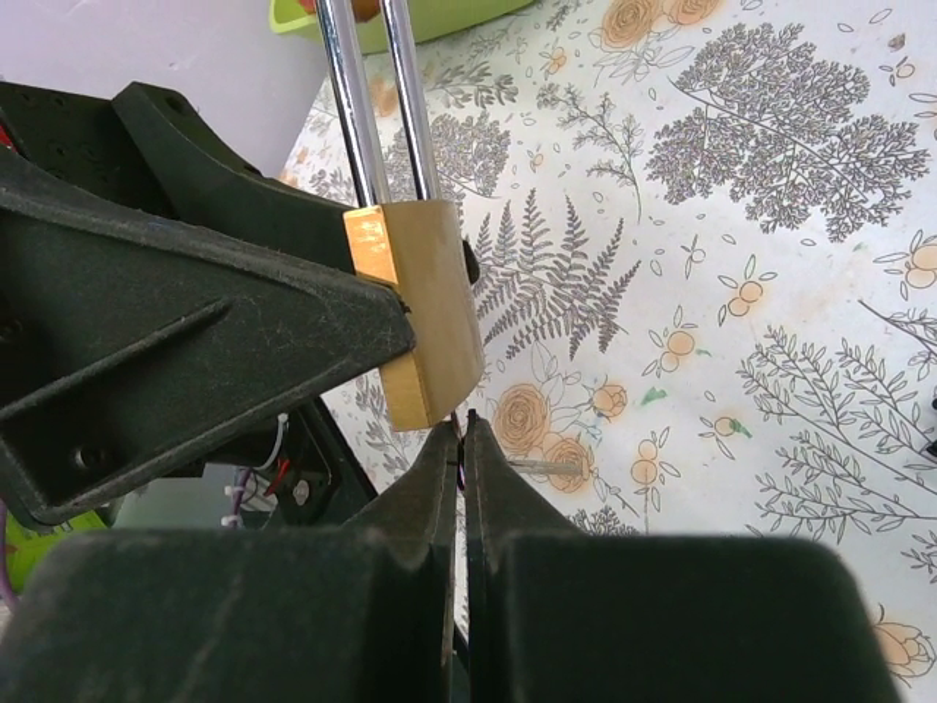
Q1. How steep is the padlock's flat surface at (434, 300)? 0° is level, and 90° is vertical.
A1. 72°

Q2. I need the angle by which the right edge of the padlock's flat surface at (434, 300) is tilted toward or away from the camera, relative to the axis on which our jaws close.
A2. Away by 63°

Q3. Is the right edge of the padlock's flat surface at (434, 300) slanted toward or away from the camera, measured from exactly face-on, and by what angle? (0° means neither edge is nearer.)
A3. Away by 60°

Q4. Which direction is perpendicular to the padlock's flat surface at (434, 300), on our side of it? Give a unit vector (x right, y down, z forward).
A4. (0.89, -0.07, -0.46)

